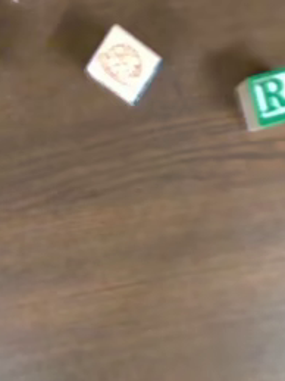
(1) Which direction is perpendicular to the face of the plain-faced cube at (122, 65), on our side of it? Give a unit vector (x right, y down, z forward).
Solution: [-0.03, 0.06, -1.00]
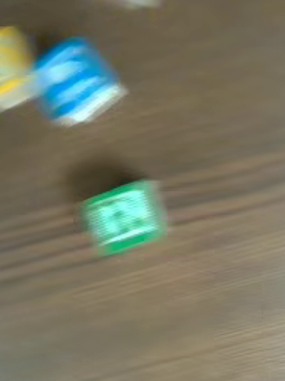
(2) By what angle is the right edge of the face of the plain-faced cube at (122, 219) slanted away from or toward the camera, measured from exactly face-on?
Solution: 12 degrees toward the camera
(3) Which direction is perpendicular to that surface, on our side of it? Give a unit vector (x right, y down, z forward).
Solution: [-0.17, 0.07, -0.98]
